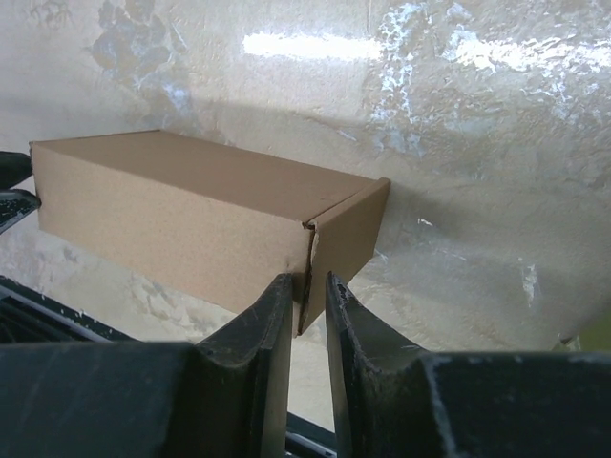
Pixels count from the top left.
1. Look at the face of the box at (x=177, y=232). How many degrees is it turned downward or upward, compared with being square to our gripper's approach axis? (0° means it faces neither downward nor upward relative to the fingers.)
Up by 34 degrees
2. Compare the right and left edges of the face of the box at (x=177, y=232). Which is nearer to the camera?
Right
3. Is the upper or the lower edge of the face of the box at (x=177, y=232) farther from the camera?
Lower
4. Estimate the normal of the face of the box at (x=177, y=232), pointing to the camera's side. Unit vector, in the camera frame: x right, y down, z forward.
[-0.46, 0.24, -0.85]
